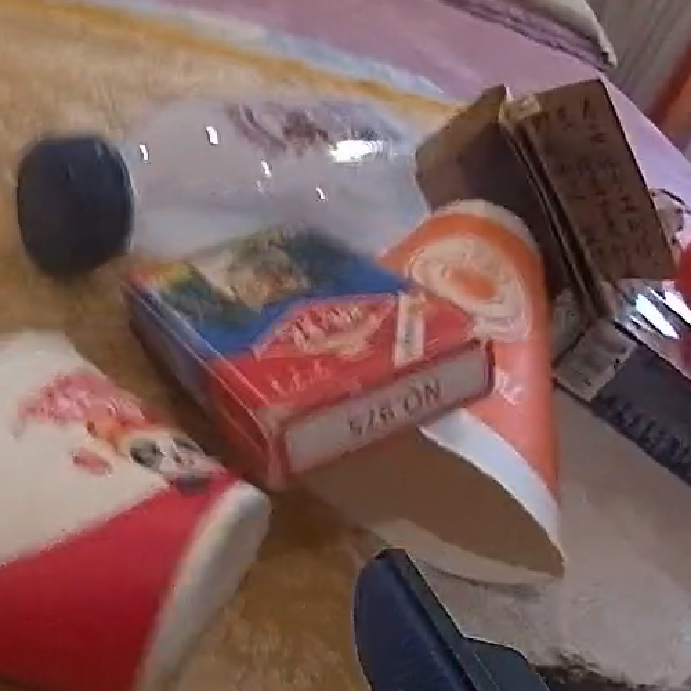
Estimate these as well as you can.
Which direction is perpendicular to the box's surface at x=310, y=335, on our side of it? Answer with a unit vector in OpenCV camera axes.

(-0.02, -0.82, -0.57)

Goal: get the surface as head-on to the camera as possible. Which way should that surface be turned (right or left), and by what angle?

turn it right by 4°

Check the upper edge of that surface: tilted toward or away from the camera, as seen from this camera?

away

